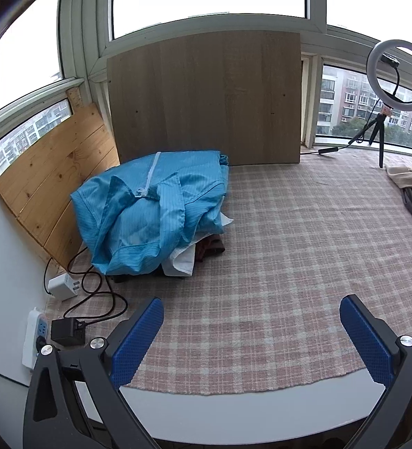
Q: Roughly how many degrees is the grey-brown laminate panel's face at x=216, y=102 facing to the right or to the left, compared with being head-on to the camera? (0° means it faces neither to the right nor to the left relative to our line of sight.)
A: 3 degrees to the left
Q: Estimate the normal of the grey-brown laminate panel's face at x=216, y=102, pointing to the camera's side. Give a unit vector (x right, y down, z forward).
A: x=-0.08, y=0.54, z=-0.84
